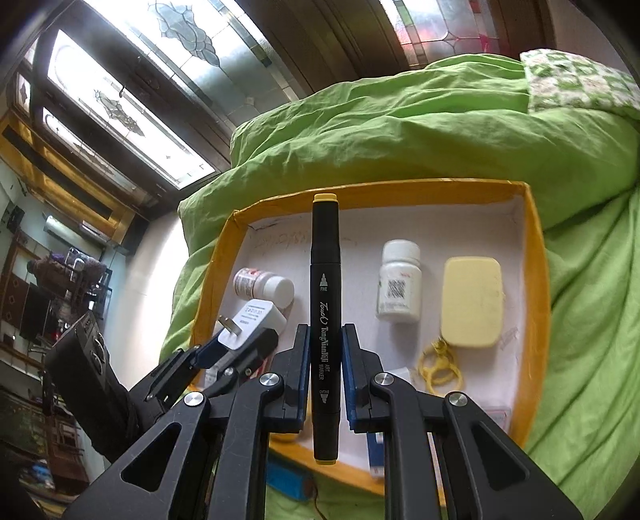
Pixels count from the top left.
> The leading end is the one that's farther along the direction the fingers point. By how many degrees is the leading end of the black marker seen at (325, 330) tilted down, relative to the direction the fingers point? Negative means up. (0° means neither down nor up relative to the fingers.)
-68
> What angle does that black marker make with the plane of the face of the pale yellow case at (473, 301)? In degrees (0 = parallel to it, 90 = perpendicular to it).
10°
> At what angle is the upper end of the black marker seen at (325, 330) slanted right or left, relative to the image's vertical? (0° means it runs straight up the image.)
0°
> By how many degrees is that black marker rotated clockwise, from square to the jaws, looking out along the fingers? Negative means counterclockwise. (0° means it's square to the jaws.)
0
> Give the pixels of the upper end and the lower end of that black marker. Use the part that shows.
(325, 193) and (325, 464)
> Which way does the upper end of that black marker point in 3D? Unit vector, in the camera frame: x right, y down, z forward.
(0.00, -0.99, 0.17)
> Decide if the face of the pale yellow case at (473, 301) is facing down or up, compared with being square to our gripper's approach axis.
Up
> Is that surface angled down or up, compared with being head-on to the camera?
Up
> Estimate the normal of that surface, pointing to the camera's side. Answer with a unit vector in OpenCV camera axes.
(-0.49, -0.31, -0.81)
